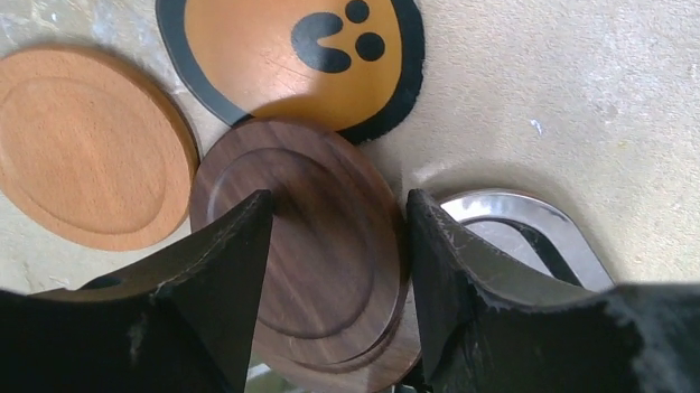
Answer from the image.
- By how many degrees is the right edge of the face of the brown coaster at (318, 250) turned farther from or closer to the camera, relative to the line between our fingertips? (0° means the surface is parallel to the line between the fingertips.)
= 20° closer
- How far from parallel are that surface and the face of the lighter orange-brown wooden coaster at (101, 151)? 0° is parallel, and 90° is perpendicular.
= 16°
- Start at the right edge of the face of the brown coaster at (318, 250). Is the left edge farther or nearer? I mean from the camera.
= farther
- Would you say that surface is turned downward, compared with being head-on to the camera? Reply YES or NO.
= YES
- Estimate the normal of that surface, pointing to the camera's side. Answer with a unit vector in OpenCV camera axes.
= [-0.36, 0.36, -0.86]
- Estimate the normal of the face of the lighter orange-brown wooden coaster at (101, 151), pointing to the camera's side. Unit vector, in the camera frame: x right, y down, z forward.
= [-0.17, 0.56, -0.81]
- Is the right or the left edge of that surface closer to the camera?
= right
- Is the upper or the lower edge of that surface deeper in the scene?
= lower
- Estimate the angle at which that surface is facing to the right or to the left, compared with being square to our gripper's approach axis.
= 9° left
